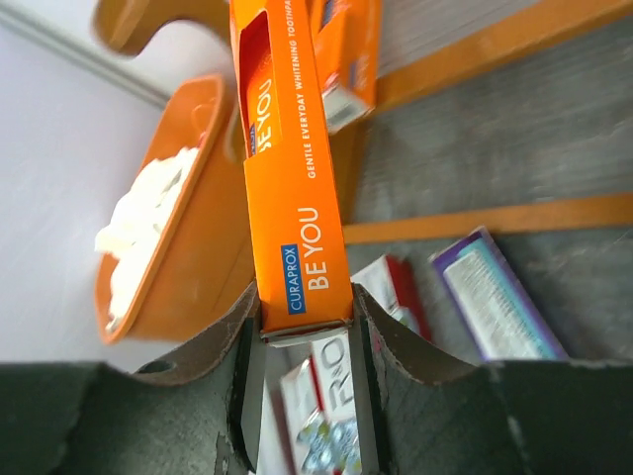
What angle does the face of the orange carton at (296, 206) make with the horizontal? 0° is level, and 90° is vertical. 48 degrees.
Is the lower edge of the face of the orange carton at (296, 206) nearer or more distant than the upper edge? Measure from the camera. Nearer.
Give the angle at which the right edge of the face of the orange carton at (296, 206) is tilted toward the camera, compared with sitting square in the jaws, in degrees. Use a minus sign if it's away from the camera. 0
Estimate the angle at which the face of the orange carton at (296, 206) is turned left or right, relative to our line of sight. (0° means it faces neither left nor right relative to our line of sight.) 3 degrees left.
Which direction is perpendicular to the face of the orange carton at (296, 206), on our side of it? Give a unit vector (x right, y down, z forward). (0.01, -0.29, -0.96)
